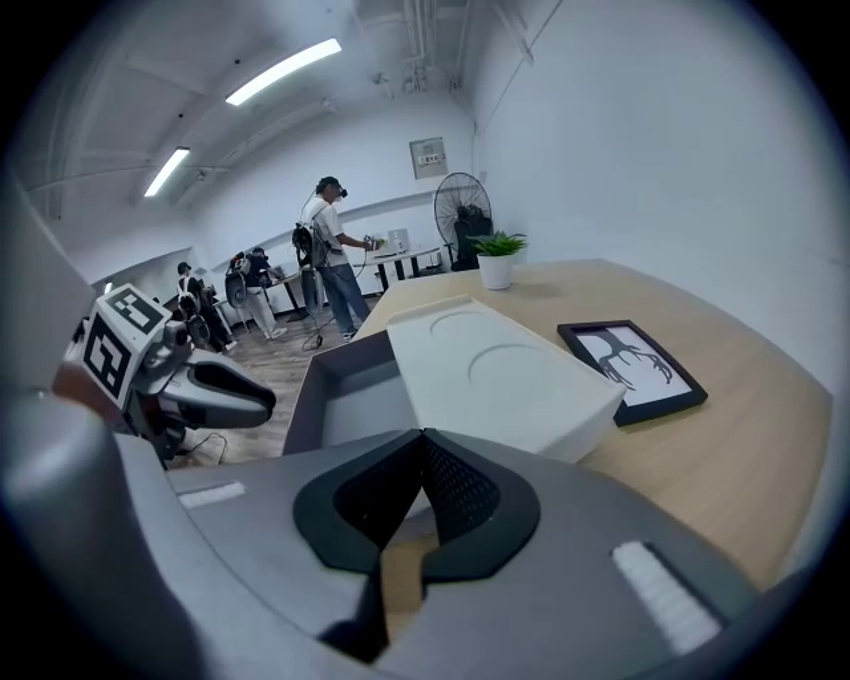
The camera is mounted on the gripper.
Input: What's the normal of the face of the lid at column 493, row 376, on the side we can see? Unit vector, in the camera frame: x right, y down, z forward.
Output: (-0.20, -0.84, -0.50)
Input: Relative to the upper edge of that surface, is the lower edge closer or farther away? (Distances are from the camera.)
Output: Closer
